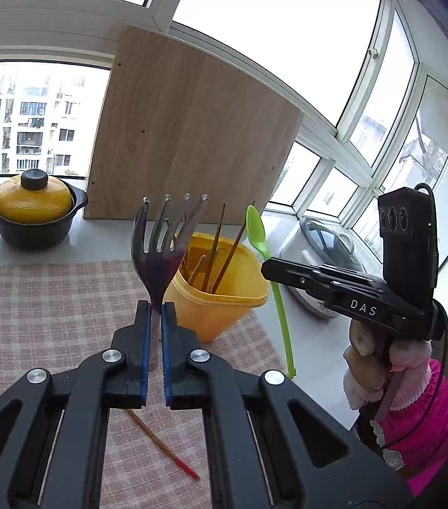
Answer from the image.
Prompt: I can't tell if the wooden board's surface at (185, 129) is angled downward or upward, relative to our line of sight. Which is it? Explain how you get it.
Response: Normal (right, down, forward): (0.55, 0.63, -0.56)
Result: Down.

